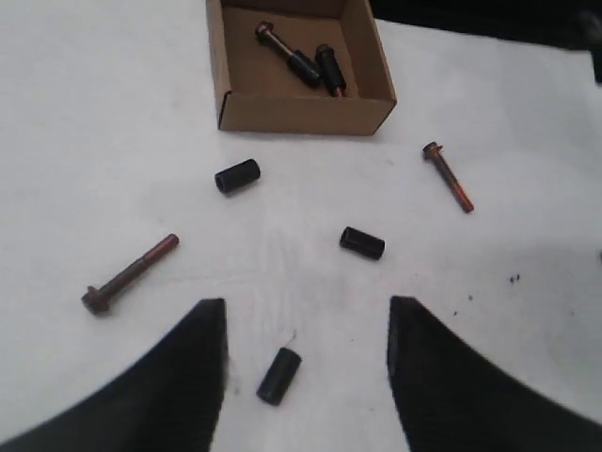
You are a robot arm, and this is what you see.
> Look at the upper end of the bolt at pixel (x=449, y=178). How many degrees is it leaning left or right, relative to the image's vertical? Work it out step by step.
Ends: upper (x=427, y=144); lower (x=470, y=211)
Result: 33 degrees left
